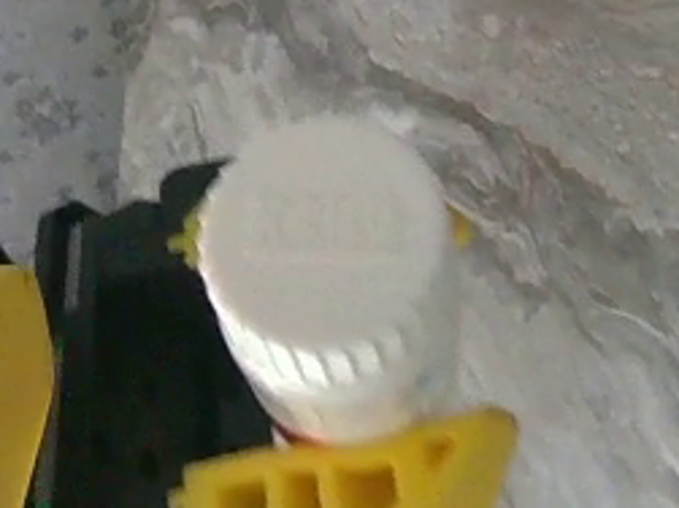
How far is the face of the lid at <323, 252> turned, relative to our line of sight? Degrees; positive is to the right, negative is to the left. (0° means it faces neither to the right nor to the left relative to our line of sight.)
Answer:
-8
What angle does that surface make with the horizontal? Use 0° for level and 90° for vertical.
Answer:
55°
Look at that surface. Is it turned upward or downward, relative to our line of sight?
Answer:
upward
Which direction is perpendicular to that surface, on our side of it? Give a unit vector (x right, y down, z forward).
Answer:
(-0.12, -0.36, -0.93)
